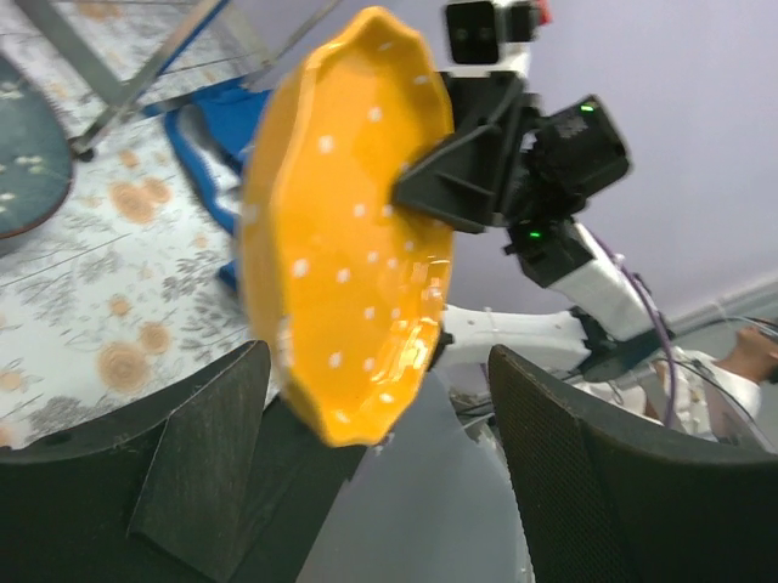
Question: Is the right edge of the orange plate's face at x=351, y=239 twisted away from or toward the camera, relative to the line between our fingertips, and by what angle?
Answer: Away by 64 deg

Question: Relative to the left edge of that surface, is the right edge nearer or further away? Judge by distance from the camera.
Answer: Further away

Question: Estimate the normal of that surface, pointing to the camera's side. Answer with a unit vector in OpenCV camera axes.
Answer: x=0.90, y=0.12, z=-0.41

